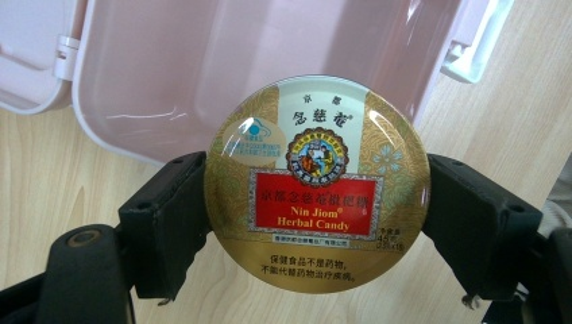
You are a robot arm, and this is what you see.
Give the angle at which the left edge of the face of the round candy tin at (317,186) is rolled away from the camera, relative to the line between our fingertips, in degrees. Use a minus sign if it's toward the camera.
4
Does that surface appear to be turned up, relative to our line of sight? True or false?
false
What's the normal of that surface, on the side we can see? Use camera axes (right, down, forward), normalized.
(-0.06, 0.21, -0.97)
